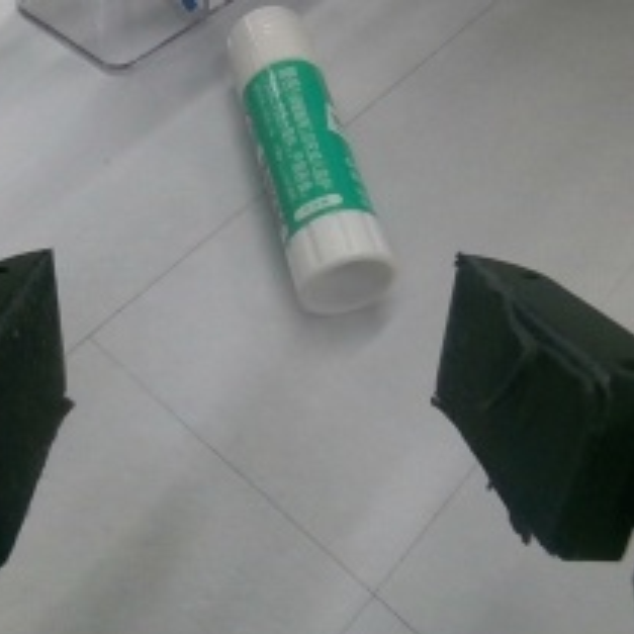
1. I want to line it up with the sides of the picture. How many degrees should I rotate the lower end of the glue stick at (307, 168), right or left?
turn it 19 degrees left
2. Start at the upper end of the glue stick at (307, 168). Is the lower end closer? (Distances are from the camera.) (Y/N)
Y
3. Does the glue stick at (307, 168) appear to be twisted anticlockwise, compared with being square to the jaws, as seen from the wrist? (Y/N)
Y
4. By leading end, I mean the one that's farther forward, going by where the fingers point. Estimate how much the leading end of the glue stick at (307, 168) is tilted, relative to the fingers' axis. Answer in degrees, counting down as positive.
-45
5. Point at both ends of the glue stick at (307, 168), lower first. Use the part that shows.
(356, 312) and (253, 10)
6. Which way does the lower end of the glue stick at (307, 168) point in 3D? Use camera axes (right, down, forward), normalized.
x=0.26, y=0.84, z=-0.48
